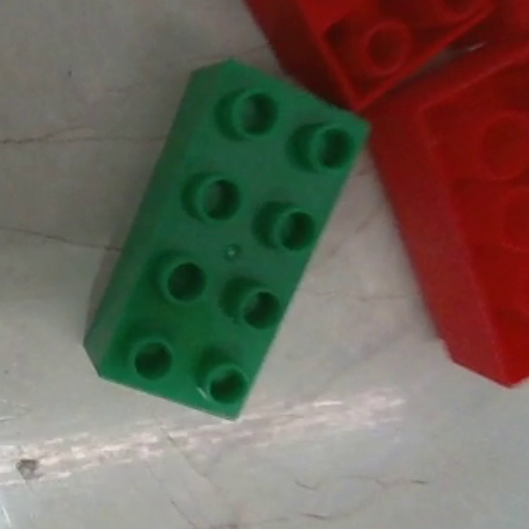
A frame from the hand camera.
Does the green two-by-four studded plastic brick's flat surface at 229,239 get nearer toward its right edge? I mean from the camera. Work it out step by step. Normal (right, down, forward): (0.39, 0.16, -0.91)
Result: nope
